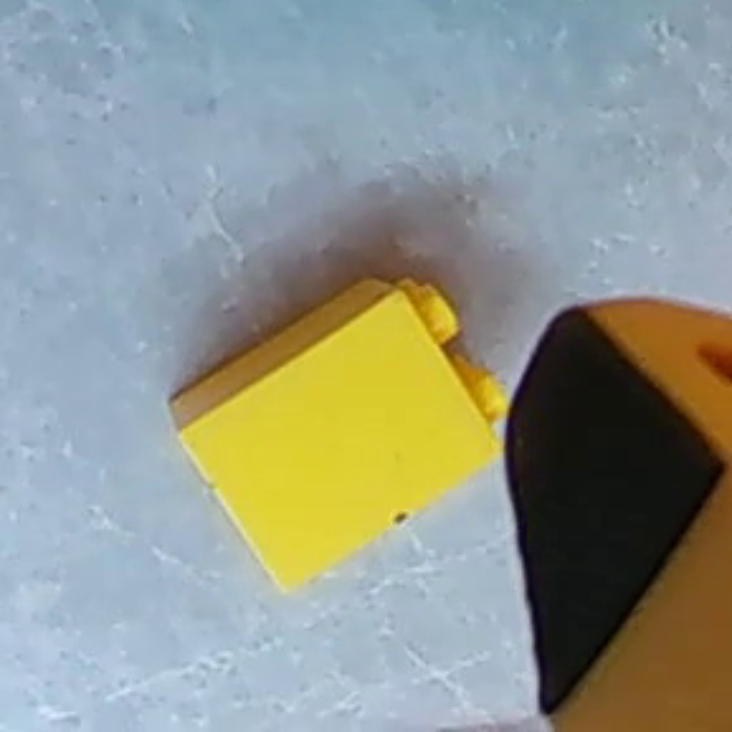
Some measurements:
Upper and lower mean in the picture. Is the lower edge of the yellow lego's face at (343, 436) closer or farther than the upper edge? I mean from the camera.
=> farther
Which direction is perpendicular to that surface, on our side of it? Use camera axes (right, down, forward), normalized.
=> (0.15, 0.13, -0.98)
